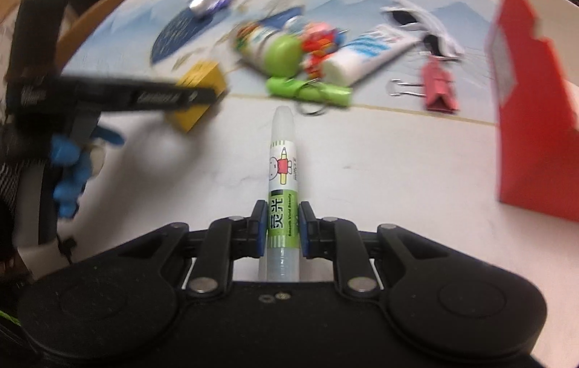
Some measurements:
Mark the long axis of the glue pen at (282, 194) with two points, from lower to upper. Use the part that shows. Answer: (283, 281) and (282, 106)
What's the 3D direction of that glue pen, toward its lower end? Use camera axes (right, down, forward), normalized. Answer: (0.02, 0.89, -0.46)
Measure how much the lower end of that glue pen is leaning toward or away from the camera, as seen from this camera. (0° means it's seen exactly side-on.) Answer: 29° toward the camera.
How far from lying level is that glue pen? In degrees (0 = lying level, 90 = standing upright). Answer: 5°.
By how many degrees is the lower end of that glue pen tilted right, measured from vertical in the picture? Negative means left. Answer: 1
